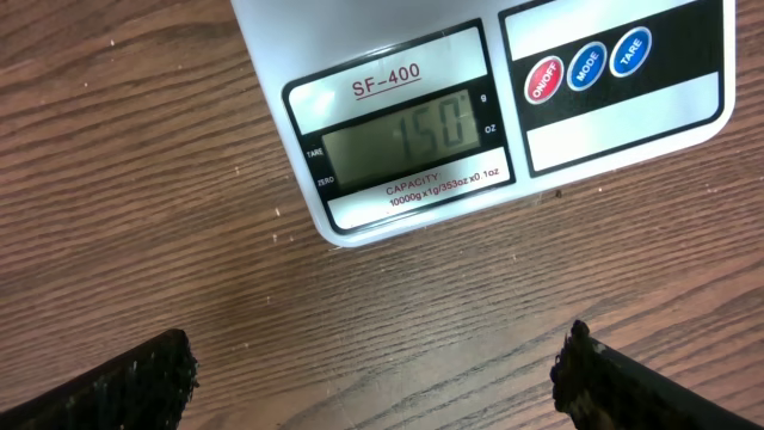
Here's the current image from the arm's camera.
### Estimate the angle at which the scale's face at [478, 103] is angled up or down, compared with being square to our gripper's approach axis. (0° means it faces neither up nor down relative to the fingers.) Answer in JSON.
{"direction": "up", "degrees": 7}

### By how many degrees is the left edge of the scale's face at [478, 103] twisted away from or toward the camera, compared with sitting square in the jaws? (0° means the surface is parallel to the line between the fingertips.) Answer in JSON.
{"direction": "toward", "degrees": 1}

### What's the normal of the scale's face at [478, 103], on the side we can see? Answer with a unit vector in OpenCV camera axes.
x=0.02, y=0.32, z=-0.95

